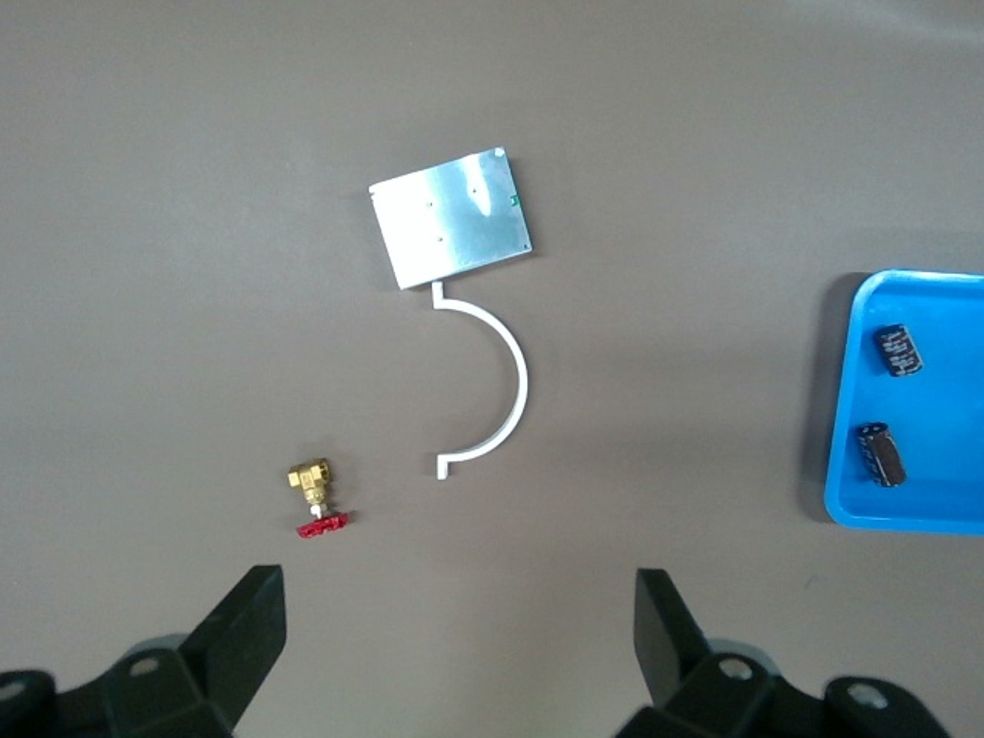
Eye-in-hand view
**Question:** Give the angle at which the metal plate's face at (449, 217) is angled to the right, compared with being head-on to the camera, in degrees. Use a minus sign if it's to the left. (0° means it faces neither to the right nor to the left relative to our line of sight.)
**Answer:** -4

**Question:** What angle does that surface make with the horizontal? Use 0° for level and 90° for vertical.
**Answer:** 0°

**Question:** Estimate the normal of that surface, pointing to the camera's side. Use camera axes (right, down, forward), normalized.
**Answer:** [0.00, 0.14, -0.99]

